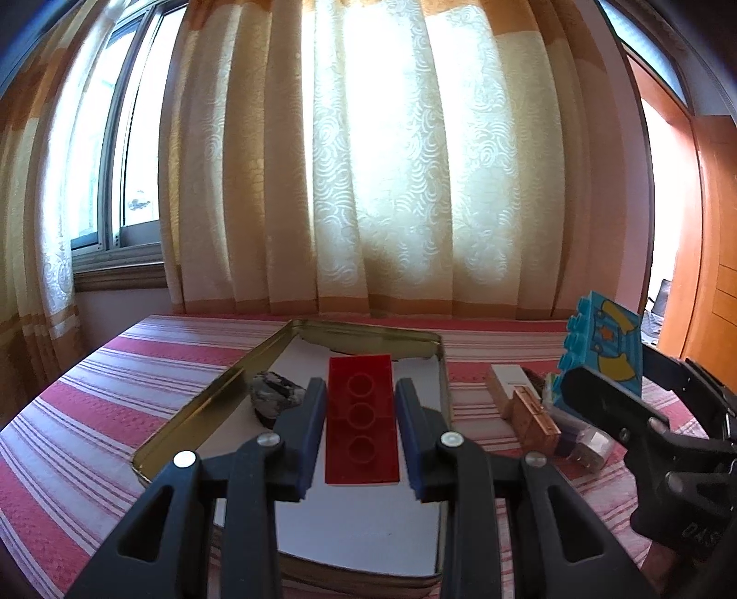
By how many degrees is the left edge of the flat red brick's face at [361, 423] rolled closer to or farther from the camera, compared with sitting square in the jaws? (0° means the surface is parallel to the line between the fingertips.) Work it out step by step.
Normal (right, down, forward): [-0.08, -0.65, -0.76]
Line between the fingertips: [1.00, 0.01, 0.04]
Result: 7° farther from the camera
